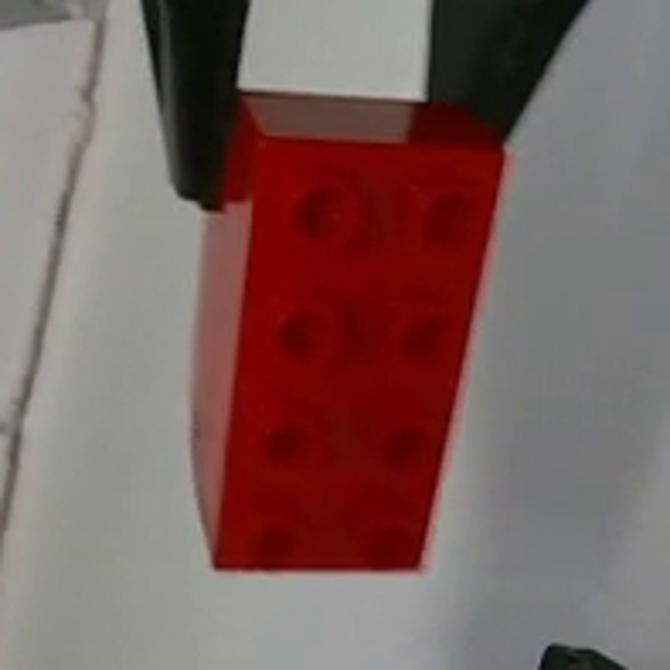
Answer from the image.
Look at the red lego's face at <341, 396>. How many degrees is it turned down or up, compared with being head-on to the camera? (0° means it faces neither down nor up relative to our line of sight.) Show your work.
Normal (right, down, forward): [0.19, 0.39, -0.90]
Result: 26 degrees down
